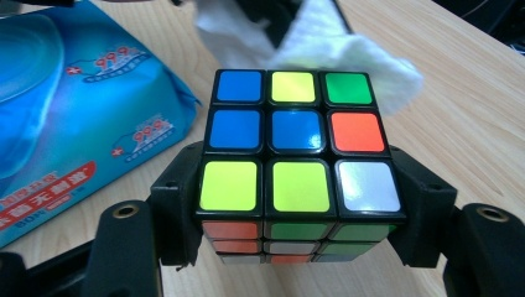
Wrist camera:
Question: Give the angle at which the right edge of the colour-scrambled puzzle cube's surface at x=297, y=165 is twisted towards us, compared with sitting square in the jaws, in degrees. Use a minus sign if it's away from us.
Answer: -1

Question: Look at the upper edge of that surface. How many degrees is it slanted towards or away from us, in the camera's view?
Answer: away by 31 deg

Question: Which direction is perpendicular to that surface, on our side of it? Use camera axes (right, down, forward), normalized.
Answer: [0.02, -0.56, -0.83]

